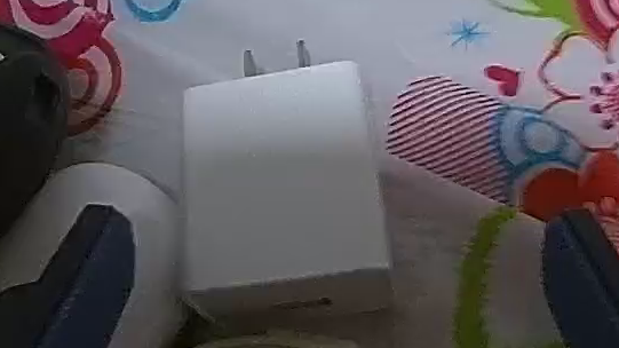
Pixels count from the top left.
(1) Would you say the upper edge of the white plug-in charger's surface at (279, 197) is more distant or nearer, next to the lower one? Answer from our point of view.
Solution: More distant.
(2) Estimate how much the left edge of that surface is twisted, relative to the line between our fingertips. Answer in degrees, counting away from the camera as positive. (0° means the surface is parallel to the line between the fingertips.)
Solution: 9
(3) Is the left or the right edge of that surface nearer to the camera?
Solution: Right.
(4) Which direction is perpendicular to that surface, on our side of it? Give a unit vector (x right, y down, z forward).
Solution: (-0.18, -0.45, -0.88)
